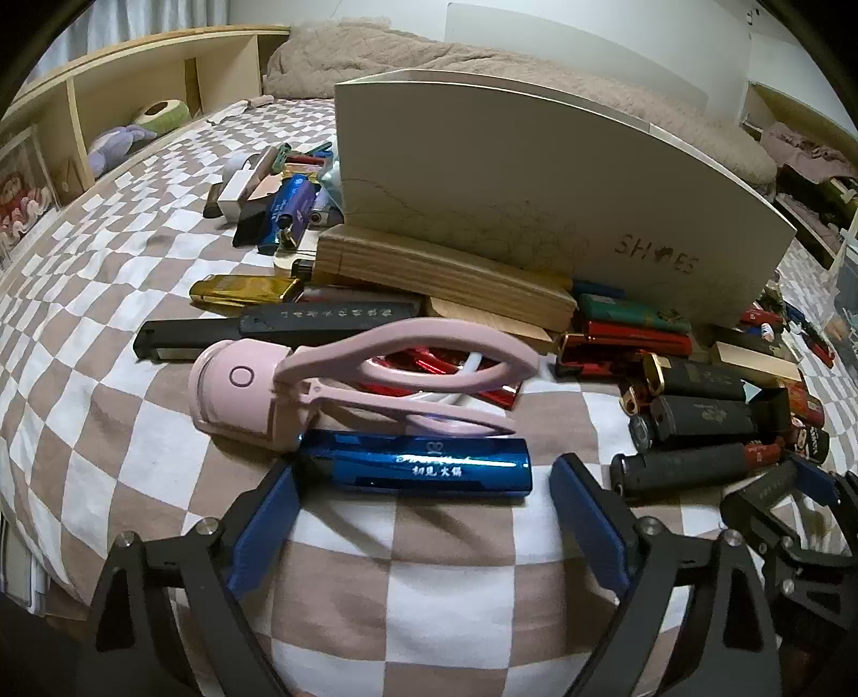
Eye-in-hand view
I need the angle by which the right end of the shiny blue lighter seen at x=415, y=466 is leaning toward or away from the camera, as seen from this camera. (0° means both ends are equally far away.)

toward by 1°

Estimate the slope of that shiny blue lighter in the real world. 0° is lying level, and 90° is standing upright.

1°

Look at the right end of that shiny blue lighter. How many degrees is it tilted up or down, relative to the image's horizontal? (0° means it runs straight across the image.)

down by 5°

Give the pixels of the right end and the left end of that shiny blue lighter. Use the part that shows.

x=533, y=472 and x=299, y=452

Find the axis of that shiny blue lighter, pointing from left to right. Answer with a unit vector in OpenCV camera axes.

(1.00, 0.08, 0.00)

